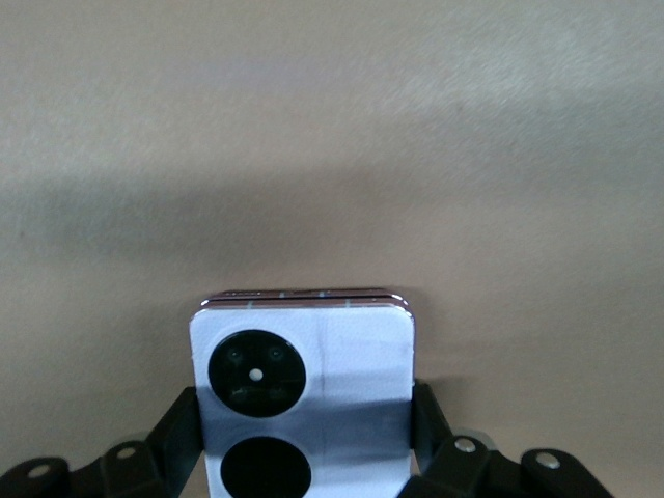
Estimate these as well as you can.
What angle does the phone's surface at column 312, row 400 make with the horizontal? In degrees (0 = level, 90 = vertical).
3 degrees
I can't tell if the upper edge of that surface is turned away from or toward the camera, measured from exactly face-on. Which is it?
toward
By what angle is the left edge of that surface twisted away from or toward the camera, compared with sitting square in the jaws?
2 degrees toward
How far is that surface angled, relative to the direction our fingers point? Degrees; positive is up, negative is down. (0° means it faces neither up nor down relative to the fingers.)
-5
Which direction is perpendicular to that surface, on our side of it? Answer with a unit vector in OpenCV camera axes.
[0.03, 0.20, -0.98]
